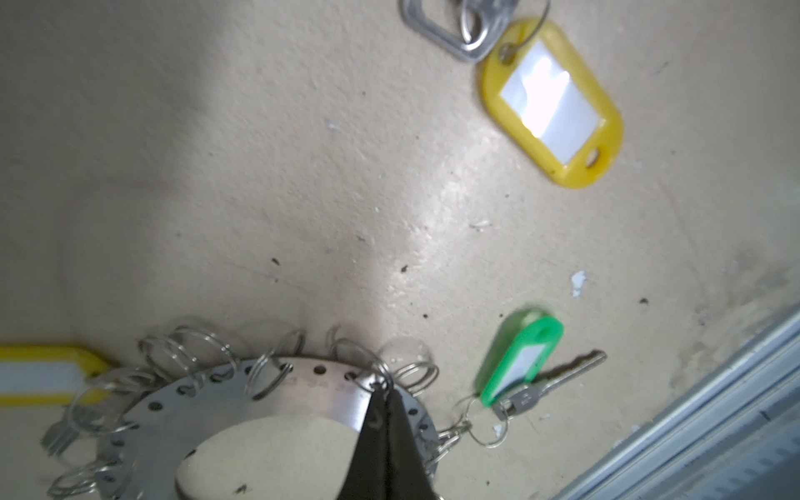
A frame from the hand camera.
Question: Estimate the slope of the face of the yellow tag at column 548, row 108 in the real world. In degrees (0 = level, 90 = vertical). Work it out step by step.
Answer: Normal (right, down, forward): x=0.21, y=0.43, z=-0.88
Up: x=0.18, y=0.47, z=-0.86
Result: 3°

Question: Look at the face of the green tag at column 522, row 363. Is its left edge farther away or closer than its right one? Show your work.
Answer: Normal (right, down, forward): x=0.31, y=0.54, z=-0.78
Result: closer

